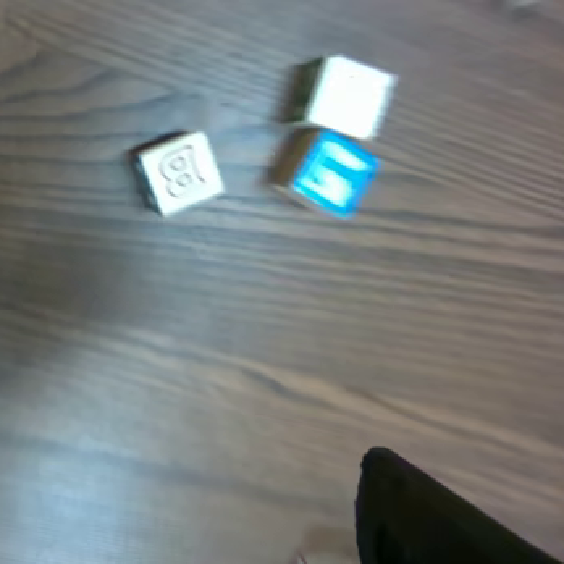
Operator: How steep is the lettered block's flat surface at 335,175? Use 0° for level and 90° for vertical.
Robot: 2 deg
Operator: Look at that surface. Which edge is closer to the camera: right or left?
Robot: The left edge
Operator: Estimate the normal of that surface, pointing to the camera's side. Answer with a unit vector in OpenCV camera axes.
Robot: [0.32, 0.22, -0.92]
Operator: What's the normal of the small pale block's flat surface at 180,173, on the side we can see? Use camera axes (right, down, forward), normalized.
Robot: [0.36, 0.27, -0.89]
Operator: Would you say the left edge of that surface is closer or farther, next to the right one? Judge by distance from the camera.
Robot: Closer
